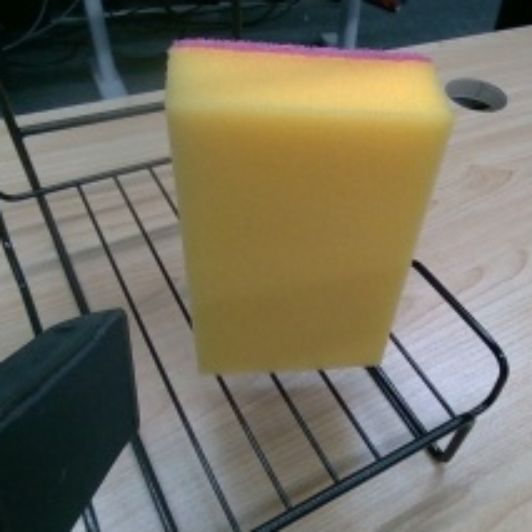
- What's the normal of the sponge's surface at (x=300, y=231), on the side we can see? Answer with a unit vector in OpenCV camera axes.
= [0.02, 0.69, -0.72]
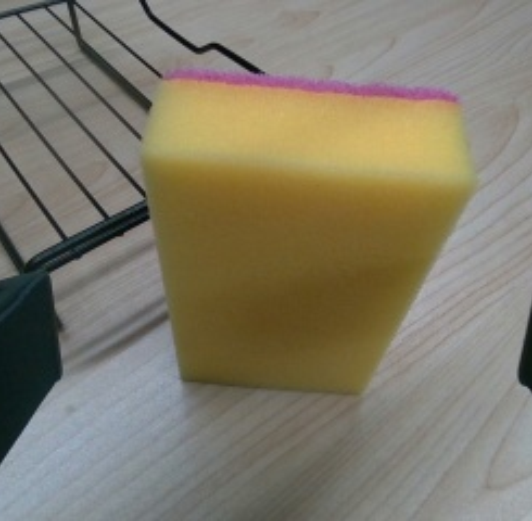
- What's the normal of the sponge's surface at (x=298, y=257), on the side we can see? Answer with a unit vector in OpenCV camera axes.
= [-0.03, 0.78, -0.63]
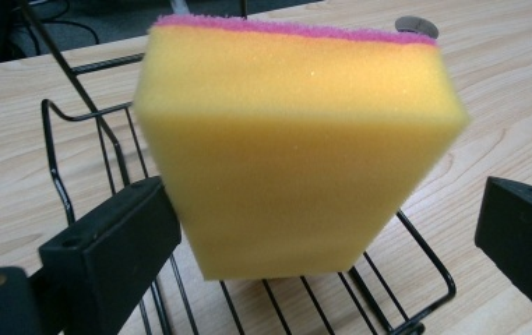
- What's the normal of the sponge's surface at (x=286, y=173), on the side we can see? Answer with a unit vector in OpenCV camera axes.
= [-0.02, 0.81, -0.59]
